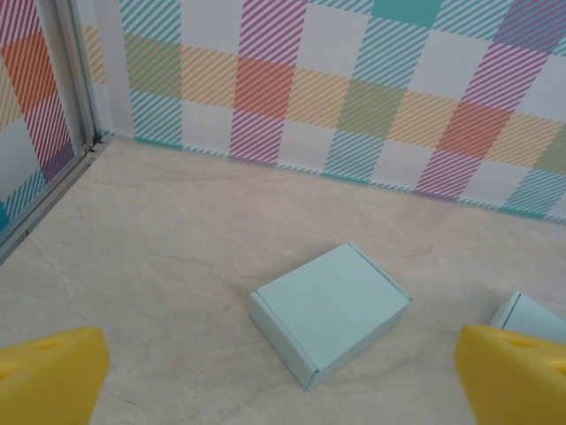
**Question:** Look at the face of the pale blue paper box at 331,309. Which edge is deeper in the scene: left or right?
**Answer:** Right

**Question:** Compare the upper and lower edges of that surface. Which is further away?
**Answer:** Upper

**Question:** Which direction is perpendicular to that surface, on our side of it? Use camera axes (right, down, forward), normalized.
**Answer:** [0.17, -0.73, -0.66]

